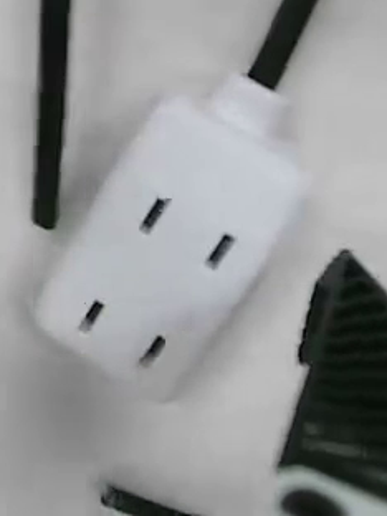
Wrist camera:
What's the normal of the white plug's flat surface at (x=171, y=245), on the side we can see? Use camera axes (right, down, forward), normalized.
(0.06, 0.46, -0.89)
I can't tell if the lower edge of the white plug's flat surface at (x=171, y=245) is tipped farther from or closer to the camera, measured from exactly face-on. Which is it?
Farther from the camera
